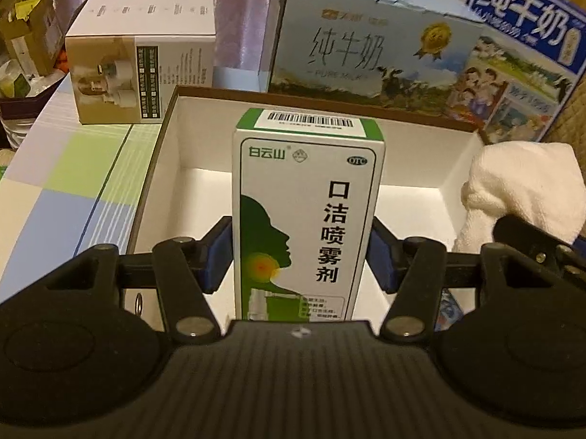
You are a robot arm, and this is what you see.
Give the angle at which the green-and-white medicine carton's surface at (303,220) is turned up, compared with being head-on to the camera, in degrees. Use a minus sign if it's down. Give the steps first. Normal (right, down, forward): [-0.03, 0.44, -0.90]
Result: -26
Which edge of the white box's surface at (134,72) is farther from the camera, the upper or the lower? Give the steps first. Normal (right, down, forward): [0.22, 0.83, -0.51]
Result: Lower
